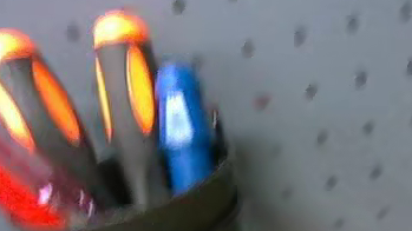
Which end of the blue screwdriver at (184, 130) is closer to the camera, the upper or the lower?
The lower end.
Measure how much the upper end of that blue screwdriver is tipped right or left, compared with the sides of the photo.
Left by 7°.
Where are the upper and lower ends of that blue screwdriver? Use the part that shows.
(176, 63) and (191, 192)
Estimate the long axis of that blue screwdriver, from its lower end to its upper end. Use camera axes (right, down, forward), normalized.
x=-0.09, y=-0.94, z=0.34
